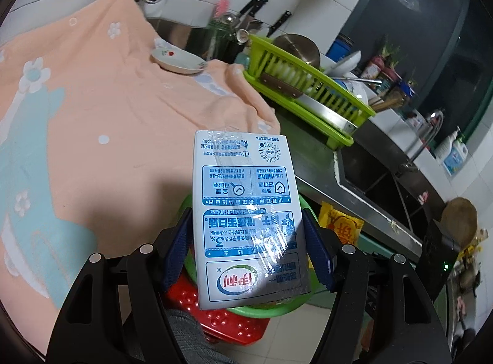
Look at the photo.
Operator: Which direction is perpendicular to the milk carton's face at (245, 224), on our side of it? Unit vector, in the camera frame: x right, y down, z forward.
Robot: x=0.20, y=-0.41, z=-0.89
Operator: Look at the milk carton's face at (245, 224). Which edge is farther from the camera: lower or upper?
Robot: Upper.
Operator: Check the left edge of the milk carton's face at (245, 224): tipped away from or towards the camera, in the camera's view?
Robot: Towards.
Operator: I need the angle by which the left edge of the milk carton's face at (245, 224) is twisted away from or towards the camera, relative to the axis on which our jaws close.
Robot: Towards by 11 degrees.
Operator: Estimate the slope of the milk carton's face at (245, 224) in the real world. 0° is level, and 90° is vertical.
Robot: 19 degrees.
